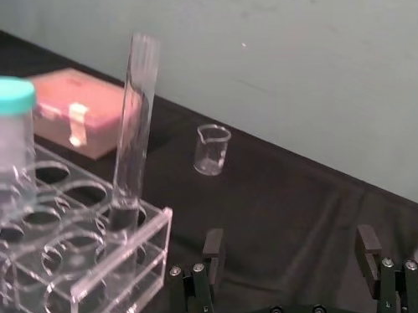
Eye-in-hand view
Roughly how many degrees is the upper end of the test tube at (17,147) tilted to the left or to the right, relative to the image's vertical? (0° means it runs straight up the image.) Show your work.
Ends: upper (17,77); lower (16,220)
Result: 0 degrees.
